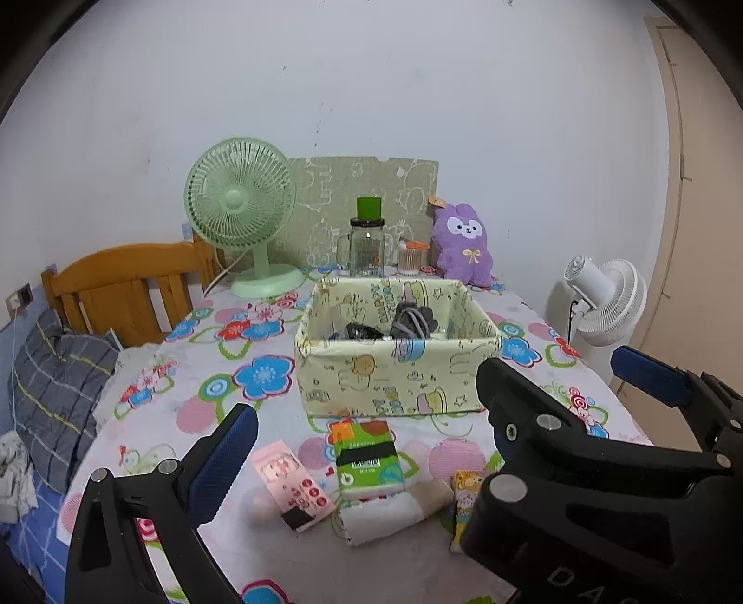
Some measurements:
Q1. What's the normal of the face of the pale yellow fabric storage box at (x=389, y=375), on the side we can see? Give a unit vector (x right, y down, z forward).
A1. x=0.07, y=0.45, z=-0.89

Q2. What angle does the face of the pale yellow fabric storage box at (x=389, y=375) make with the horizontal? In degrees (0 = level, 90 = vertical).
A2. 88°

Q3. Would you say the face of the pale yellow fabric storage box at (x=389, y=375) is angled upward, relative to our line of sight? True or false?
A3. False

